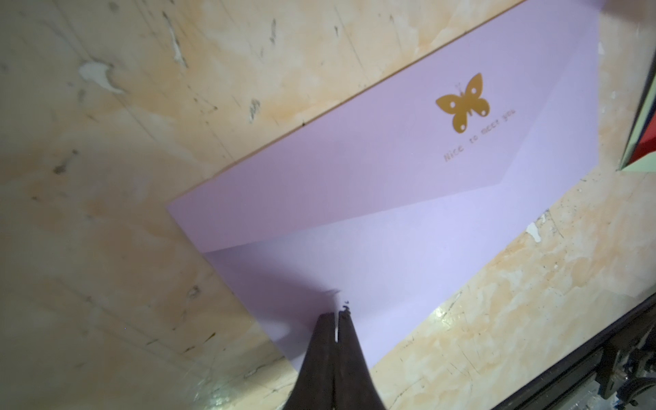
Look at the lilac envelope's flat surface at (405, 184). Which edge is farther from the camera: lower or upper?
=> The lower edge.
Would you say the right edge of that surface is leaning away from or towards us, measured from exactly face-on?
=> Away from us.
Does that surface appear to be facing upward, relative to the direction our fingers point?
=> Yes.
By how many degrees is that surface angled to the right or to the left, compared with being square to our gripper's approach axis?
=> 22° to the right.
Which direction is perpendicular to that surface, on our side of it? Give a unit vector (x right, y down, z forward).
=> x=0.36, y=0.26, z=-0.90
